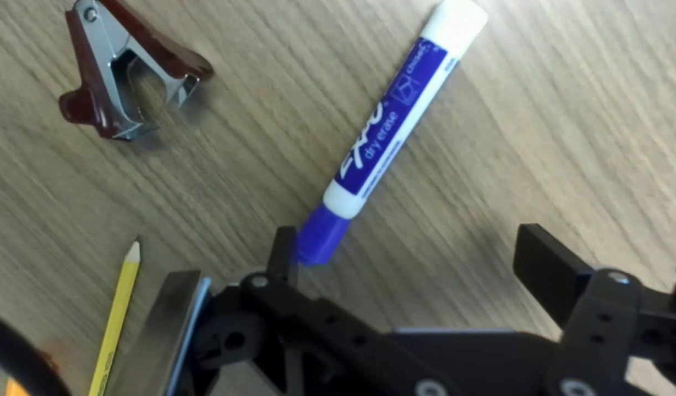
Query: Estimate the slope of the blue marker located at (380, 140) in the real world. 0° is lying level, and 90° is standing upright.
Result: 1°
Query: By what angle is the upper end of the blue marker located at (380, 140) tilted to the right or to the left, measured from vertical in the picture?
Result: right by 32°
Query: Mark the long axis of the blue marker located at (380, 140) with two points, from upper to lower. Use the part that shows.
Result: (469, 0) and (302, 263)
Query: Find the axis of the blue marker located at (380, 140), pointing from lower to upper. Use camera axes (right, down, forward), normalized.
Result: (0.51, -0.82, -0.26)
